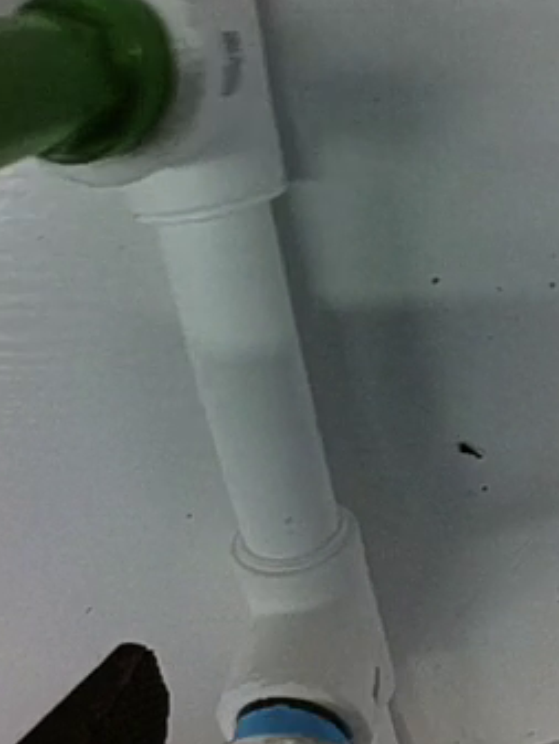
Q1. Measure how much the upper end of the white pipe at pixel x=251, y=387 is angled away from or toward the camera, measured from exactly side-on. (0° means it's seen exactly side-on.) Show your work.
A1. Ends: upper x=209, y=214; lower x=299, y=558
Axis, lower to upper (right, down, forward): [-0.23, -0.92, -0.32]
Result: Toward by 20 degrees.

